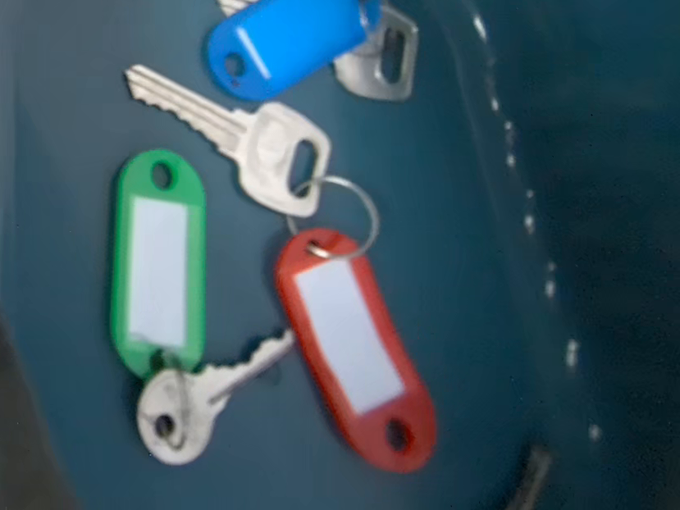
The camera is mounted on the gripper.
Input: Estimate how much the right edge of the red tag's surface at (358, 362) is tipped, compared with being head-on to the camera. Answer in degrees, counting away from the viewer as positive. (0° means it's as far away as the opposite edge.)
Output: 33
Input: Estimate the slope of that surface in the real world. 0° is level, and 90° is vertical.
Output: 3 degrees
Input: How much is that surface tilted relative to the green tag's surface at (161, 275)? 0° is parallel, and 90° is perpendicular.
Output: 1 degree
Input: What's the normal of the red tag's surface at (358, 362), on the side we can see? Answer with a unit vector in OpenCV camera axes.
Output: x=0.53, y=0.04, z=-0.85
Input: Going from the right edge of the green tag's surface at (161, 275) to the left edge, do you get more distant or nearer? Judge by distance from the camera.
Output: Nearer
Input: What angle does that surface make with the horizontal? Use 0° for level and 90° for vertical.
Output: 3 degrees
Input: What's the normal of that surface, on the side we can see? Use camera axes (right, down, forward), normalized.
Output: x=0.54, y=0.04, z=-0.84
